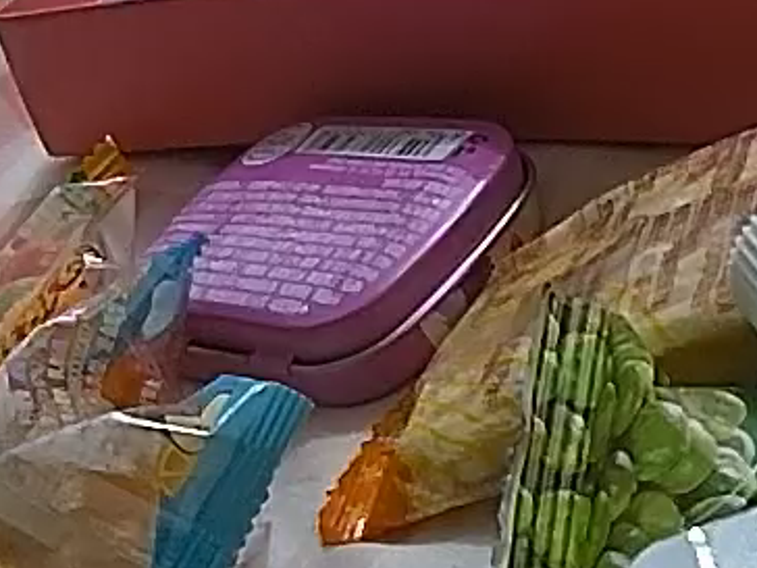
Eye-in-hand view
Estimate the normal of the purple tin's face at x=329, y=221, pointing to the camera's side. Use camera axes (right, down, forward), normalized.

(-0.36, -0.75, -0.55)

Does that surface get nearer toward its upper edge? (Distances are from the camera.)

No

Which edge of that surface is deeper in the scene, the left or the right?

The left edge

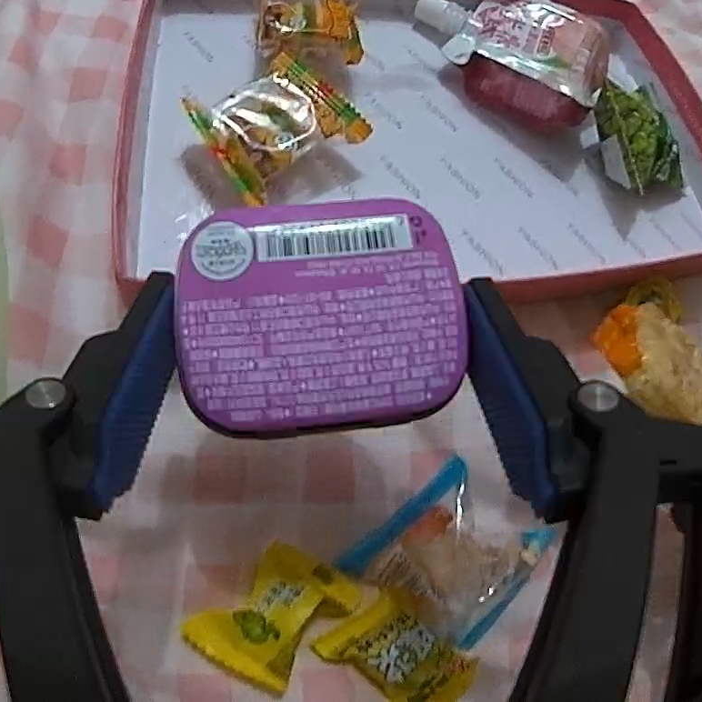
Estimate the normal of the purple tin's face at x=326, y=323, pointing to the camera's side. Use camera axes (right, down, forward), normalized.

(0.08, -0.08, -0.99)

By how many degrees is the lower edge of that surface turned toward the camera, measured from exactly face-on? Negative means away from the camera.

7

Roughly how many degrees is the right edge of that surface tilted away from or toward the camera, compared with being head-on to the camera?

Away from the camera by 2°

